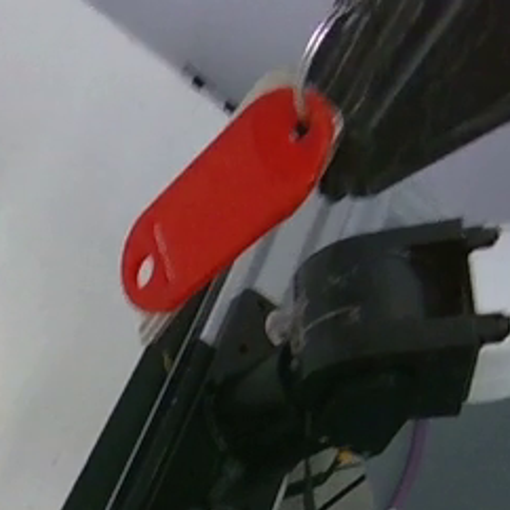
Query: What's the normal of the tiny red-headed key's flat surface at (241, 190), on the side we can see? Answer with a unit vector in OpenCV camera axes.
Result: [-0.57, -0.07, -0.82]
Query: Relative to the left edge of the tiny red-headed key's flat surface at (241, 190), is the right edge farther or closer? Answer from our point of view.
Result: closer
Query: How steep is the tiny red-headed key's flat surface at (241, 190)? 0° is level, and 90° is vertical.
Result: 81°
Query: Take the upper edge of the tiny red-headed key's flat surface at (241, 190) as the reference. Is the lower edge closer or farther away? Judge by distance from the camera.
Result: closer
